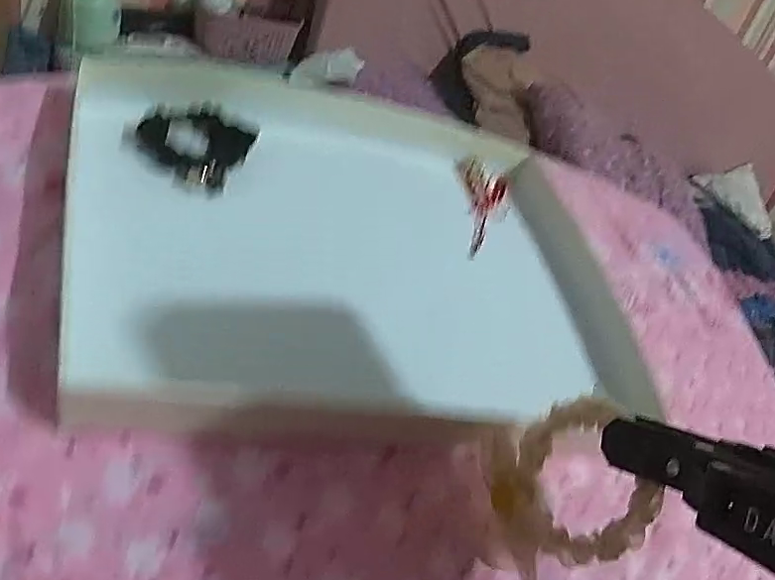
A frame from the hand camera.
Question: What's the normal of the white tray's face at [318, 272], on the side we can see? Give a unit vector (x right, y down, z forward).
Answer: [0.44, -0.63, -0.64]

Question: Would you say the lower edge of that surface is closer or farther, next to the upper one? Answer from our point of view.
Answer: Closer

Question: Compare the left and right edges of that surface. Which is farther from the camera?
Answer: The right edge

